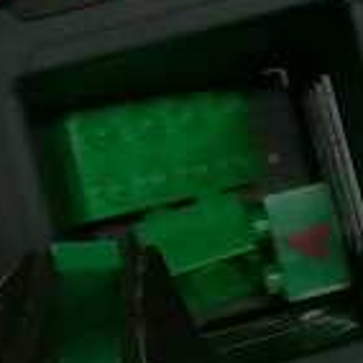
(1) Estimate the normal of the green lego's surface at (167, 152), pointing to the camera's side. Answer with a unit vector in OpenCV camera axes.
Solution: x=0.47, y=-0.18, z=-0.86
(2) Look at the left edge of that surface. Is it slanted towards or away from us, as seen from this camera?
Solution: towards us
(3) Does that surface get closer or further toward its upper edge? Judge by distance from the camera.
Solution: further
